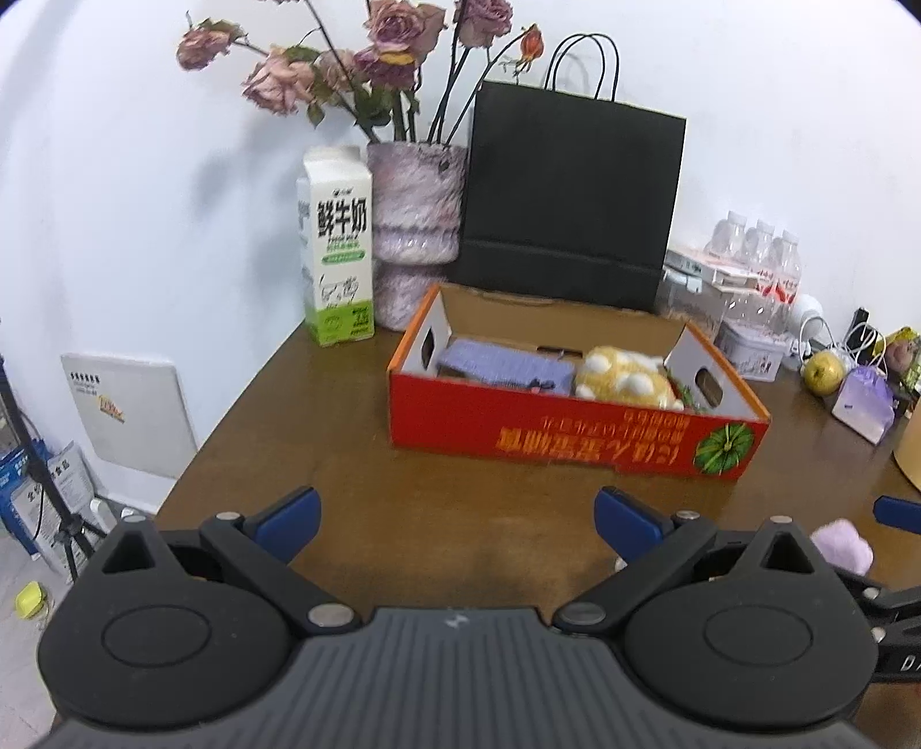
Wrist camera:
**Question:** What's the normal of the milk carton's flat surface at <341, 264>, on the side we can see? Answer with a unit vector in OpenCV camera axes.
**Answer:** [0.54, 0.44, -0.72]

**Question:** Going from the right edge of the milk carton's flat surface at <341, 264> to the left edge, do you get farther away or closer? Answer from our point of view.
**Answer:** closer

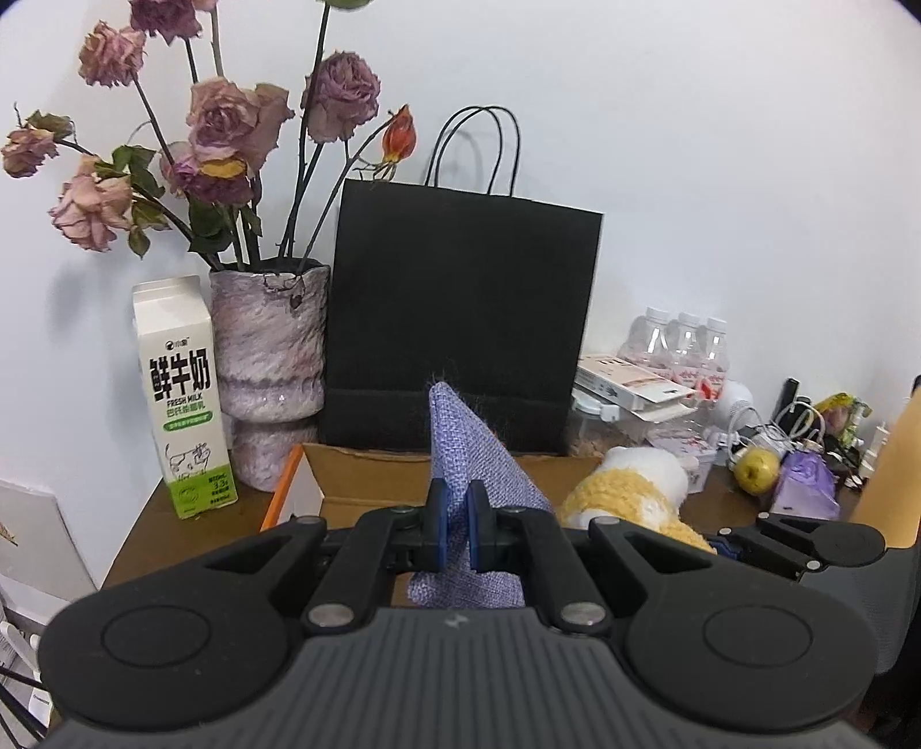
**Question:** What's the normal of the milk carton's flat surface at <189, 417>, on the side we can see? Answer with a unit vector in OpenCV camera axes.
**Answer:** [0.72, 0.30, -0.63]

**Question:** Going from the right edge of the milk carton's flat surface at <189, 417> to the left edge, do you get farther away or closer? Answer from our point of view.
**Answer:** closer

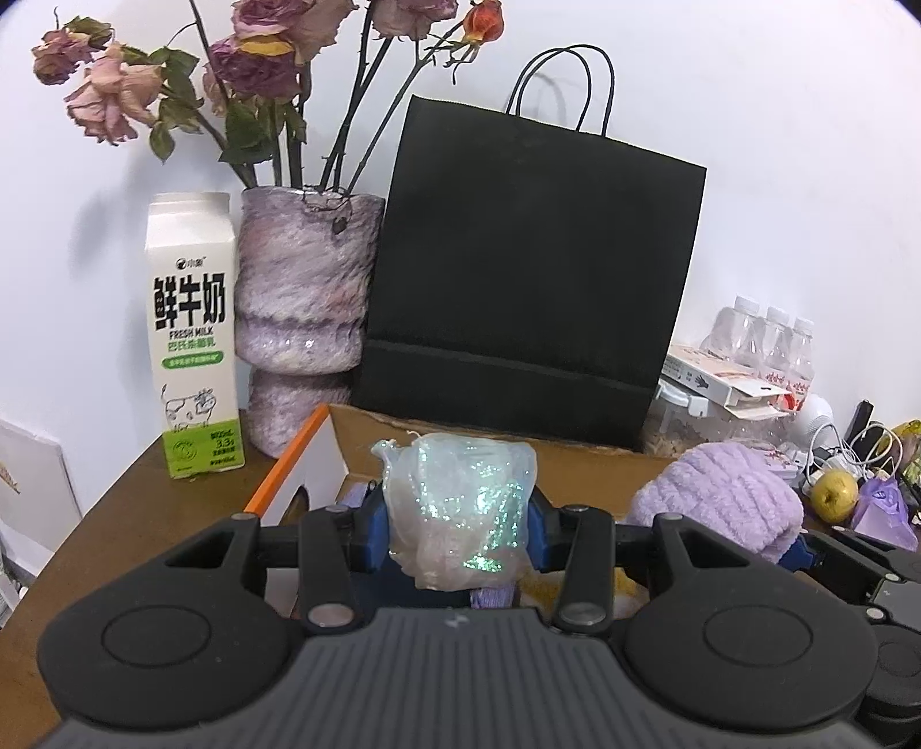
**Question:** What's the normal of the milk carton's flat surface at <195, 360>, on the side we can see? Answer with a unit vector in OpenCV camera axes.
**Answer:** [0.61, 0.36, -0.70]

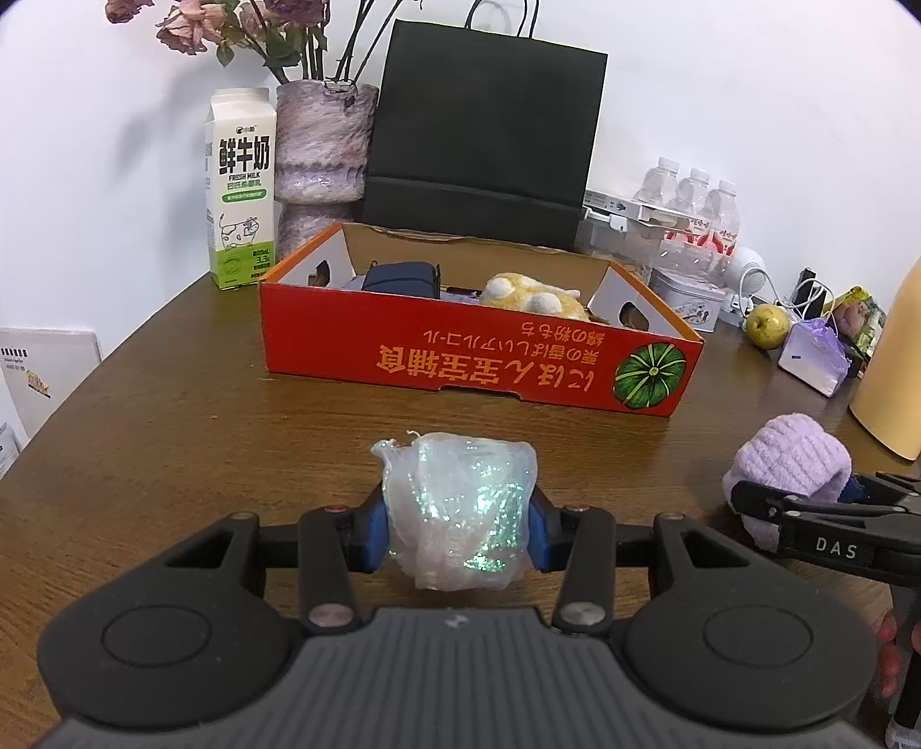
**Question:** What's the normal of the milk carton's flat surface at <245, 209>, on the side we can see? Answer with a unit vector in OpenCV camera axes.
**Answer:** [0.63, 0.45, -0.63]

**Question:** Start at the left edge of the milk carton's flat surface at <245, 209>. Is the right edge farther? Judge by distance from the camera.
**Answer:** yes

